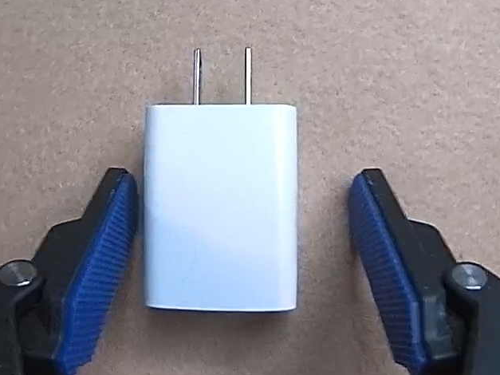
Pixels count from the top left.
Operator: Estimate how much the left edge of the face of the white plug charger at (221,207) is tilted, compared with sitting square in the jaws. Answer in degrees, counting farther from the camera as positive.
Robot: 3
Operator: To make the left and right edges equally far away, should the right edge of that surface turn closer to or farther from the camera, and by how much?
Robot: turn it 5 deg farther from the camera
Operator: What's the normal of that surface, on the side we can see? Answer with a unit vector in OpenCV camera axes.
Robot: (-0.03, -0.03, -1.00)
